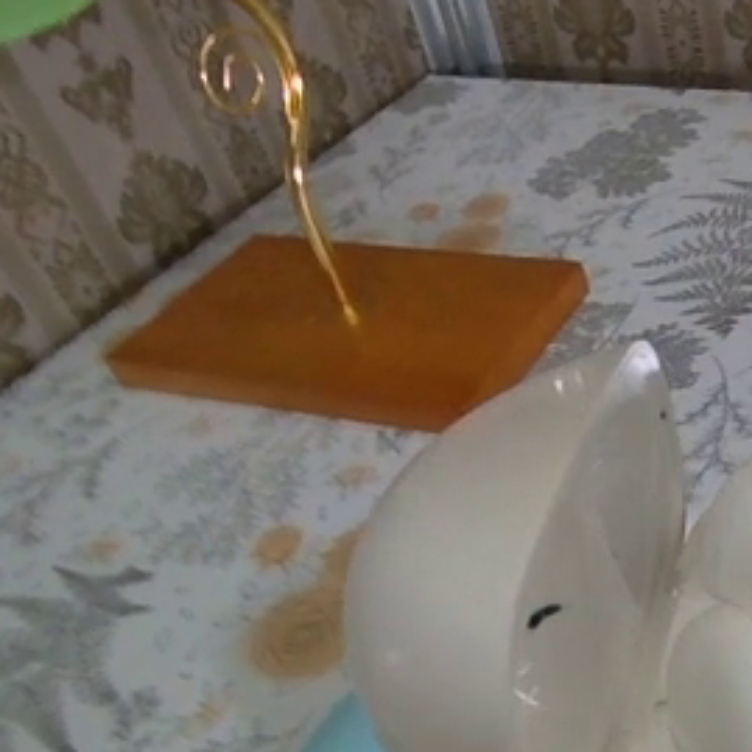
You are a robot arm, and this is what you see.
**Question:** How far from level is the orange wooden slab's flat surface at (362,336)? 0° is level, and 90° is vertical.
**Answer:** 1 degree

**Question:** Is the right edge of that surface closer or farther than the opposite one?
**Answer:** Closer

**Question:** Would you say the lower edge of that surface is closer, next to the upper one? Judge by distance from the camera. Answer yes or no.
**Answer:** Yes

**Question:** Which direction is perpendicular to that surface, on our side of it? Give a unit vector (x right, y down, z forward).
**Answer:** (-0.33, -0.77, -0.55)

